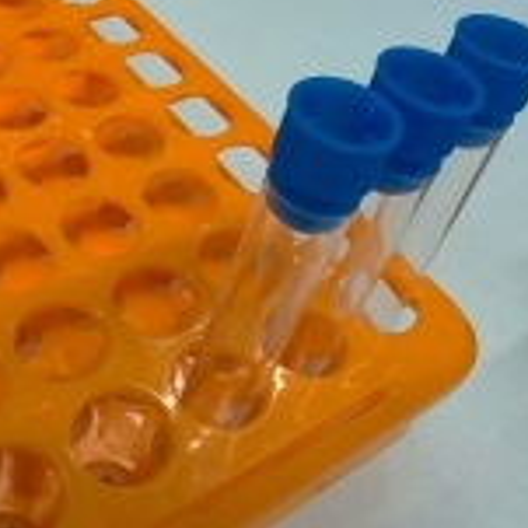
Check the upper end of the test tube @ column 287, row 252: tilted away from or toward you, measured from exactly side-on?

Toward

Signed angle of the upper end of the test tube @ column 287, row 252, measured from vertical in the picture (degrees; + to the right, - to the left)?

24

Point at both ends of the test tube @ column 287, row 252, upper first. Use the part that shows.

column 361, row 85 and column 210, row 424

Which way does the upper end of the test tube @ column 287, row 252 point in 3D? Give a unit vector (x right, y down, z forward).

x=0.27, y=-0.62, z=-0.74

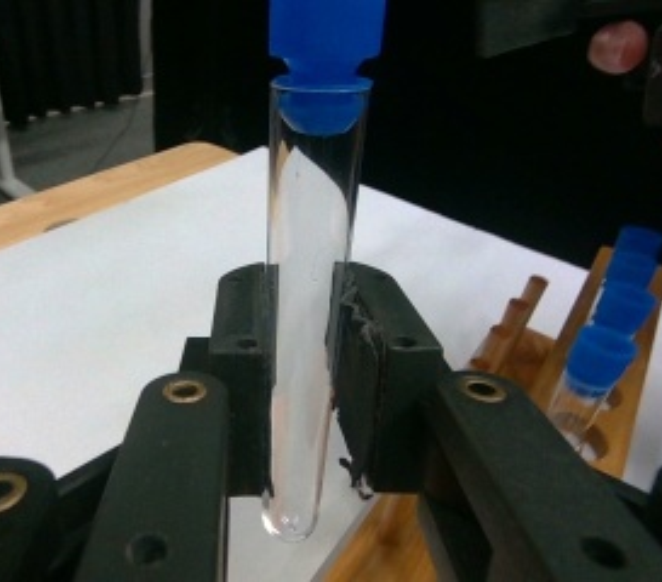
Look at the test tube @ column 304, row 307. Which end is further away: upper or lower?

Lower

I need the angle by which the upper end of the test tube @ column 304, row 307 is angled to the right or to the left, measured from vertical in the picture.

3 deg right

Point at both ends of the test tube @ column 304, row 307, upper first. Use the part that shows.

column 317, row 79 and column 291, row 540

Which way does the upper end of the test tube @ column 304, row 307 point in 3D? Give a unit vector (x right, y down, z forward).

x=0.07, y=-0.87, z=-0.48

